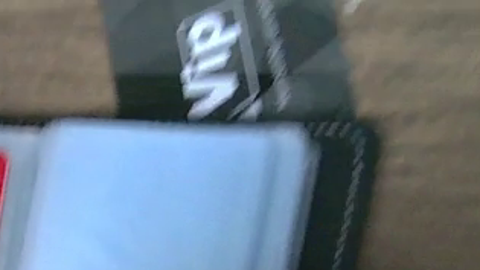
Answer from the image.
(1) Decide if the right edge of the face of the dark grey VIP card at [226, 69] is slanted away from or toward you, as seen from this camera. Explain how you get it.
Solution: Normal (right, down, forward): [-0.20, -0.35, -0.91]
Result: toward
